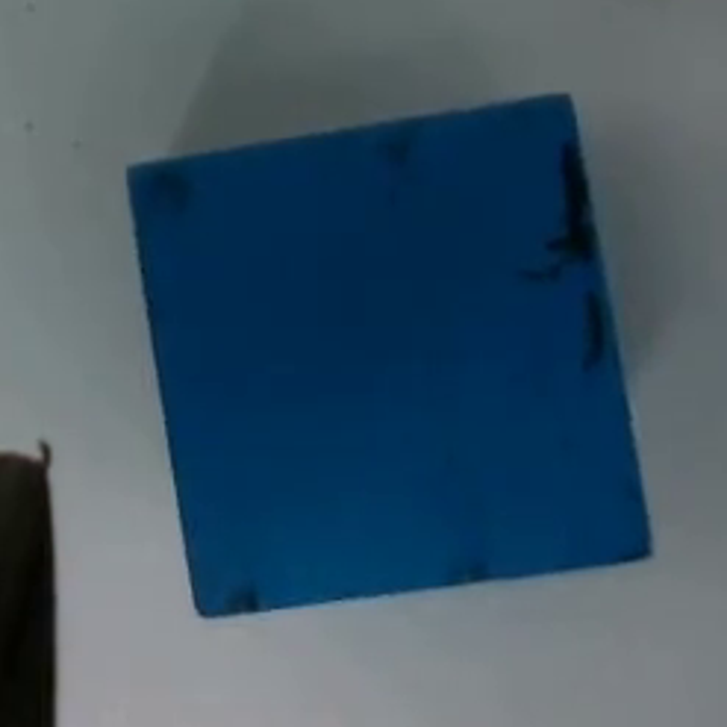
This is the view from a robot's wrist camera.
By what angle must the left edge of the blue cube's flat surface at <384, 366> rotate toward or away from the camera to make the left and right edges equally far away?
turn it 2 degrees away from the camera
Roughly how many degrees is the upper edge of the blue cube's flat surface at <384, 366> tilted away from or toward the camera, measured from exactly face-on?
5 degrees toward the camera
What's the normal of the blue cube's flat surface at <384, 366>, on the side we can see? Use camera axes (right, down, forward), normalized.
(0.02, 0.09, -1.00)
